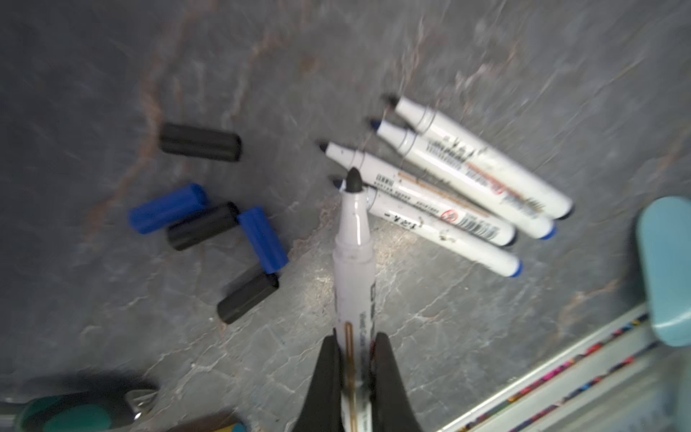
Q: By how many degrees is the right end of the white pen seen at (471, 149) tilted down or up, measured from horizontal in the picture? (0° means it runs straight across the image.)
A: down by 33°
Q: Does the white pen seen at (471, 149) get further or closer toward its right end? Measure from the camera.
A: further
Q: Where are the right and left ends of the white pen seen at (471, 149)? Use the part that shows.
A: (571, 212) and (389, 97)
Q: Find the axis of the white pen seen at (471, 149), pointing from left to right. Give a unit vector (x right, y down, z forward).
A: [0.89, 0.43, 0.16]
